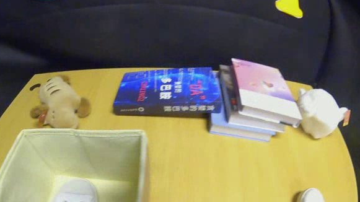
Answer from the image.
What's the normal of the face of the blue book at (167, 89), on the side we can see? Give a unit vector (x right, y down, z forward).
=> x=-0.06, y=-0.77, z=-0.63
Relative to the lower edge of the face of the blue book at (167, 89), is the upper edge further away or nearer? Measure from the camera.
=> further away
